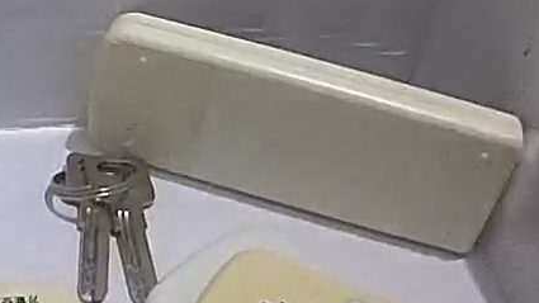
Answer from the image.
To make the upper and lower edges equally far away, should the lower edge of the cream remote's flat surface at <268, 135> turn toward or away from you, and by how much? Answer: turn it 37° toward me
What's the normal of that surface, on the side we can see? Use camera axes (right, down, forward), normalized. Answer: x=-0.14, y=0.61, z=-0.78
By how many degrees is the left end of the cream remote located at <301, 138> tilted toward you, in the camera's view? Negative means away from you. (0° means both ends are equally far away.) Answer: 6
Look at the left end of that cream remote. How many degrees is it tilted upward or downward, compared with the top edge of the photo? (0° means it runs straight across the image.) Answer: 17° up
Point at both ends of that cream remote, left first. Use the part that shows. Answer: <92, 76> and <508, 201>
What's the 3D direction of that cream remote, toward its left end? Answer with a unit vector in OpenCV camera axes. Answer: x=-0.96, y=-0.29, z=-0.07
